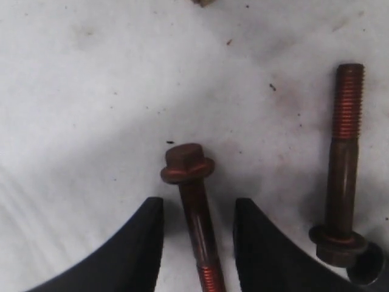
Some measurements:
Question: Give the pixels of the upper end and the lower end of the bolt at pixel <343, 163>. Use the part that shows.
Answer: <351, 64> and <335, 266>

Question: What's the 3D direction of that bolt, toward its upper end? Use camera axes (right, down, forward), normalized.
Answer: [0.01, -0.98, -0.17]

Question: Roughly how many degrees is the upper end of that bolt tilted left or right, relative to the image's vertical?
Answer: 5 degrees right

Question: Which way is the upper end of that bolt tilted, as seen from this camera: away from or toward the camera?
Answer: toward the camera

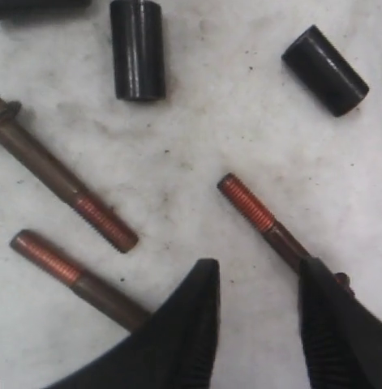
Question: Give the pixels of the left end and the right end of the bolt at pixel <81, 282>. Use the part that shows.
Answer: <16, 235> and <142, 326>

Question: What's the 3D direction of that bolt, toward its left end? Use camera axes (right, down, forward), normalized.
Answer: [-0.78, -0.63, -0.01]

